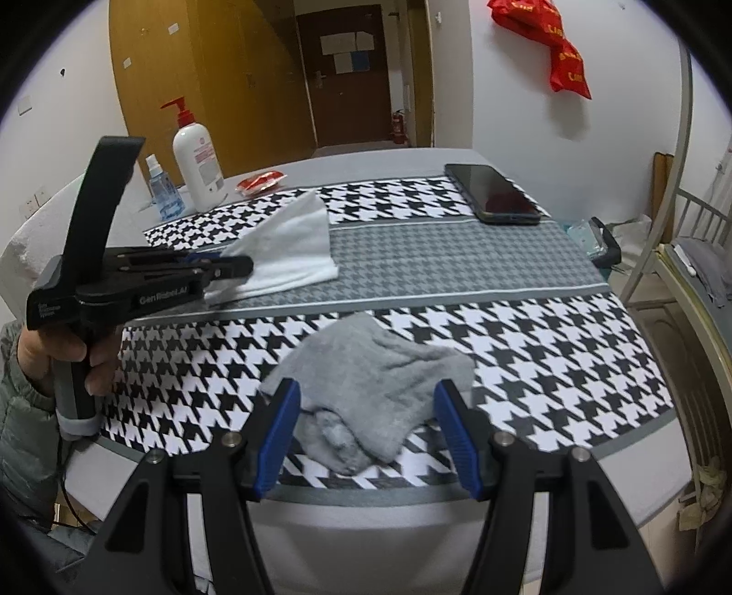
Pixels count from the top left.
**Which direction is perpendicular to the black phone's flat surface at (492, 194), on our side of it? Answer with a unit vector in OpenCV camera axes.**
[-0.12, -0.70, -0.70]

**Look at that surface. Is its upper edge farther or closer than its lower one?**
Farther

